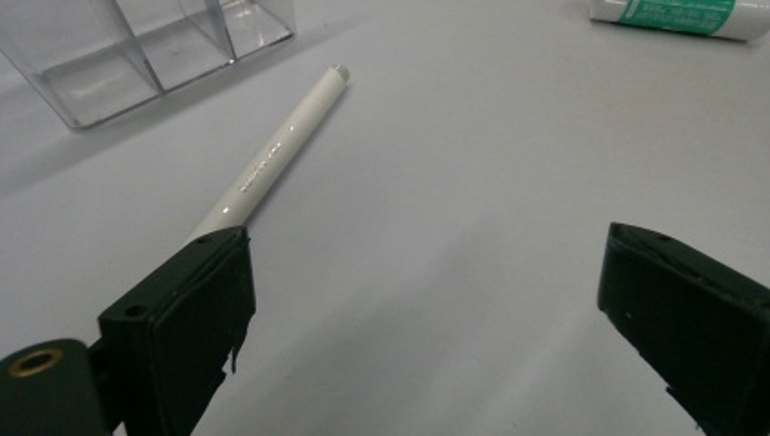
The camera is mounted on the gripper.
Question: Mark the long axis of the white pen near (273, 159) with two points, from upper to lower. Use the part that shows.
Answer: (348, 70) and (196, 252)

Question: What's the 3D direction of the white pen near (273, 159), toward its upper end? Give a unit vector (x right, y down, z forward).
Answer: [0.42, -0.75, 0.51]

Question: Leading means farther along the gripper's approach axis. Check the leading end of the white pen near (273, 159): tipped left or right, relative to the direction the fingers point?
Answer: Right.

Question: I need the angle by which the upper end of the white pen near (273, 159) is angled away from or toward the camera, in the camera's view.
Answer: 31 deg away from the camera.

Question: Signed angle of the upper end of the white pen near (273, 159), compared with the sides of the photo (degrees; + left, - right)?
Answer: -40

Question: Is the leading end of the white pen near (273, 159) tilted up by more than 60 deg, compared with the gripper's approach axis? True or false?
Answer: False.

